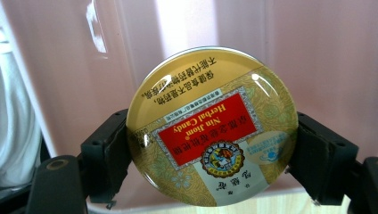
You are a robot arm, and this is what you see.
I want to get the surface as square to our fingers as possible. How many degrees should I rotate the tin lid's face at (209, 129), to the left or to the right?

Turn it right by 2°

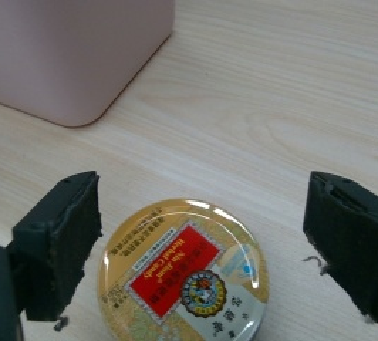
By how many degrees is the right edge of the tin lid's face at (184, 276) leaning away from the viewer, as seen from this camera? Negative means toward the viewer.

1

